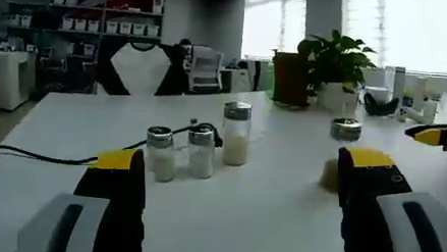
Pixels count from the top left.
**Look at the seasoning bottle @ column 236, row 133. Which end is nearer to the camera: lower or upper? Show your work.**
Ends: upper column 238, row 102; lower column 233, row 165
Axis, lower to upper (right, down, forward): x=0.06, y=-0.94, z=-0.33
Result: upper

